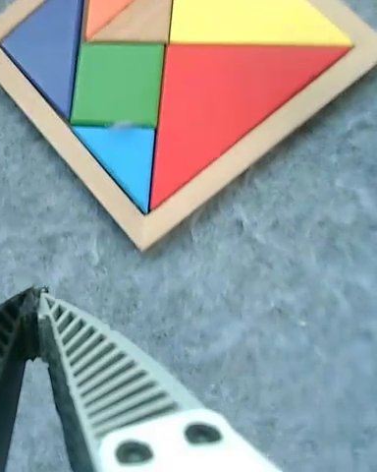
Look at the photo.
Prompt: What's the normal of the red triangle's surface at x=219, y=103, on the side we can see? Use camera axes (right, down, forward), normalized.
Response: x=0.08, y=-0.12, z=-0.99

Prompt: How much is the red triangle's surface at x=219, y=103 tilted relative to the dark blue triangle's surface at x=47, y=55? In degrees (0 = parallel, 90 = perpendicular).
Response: 2°

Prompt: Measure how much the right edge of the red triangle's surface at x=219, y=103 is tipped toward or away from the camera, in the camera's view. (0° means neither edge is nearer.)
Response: 8° away

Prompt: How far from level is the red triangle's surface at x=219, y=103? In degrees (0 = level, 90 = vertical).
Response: 1°

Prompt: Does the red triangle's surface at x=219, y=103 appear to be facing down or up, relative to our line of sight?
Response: up

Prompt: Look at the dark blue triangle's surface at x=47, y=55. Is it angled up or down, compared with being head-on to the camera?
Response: up

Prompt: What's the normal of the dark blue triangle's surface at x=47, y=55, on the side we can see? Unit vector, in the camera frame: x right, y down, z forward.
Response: x=0.06, y=-0.14, z=-0.99

